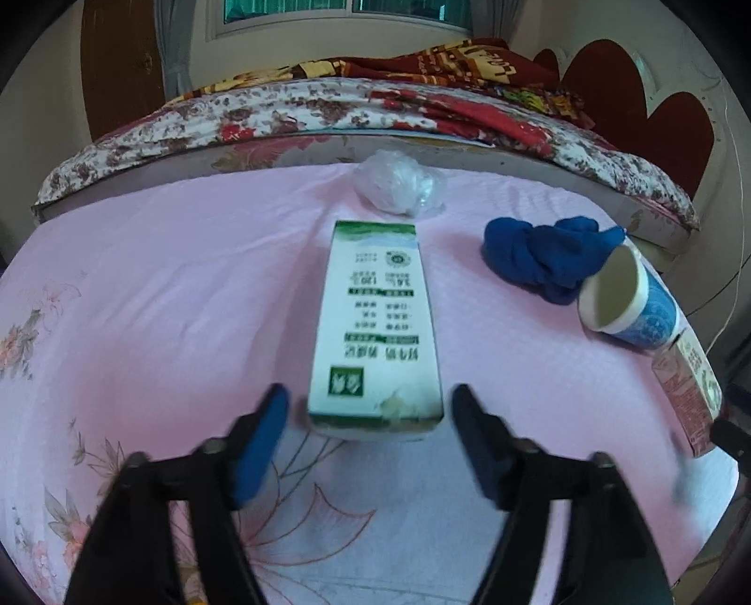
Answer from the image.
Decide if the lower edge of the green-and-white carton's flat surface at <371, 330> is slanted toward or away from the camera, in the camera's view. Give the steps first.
Normal (right, down, forward): [0.07, -0.68, -0.73]
Result: toward
